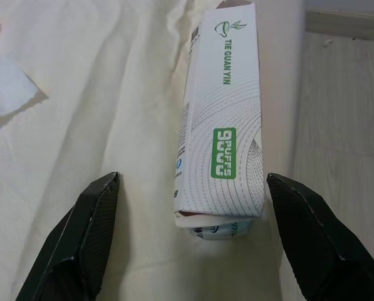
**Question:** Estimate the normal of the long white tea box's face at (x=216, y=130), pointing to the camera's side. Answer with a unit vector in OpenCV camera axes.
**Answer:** x=-0.12, y=-0.53, z=-0.84

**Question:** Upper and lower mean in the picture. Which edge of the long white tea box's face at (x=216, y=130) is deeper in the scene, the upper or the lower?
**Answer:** The upper edge.

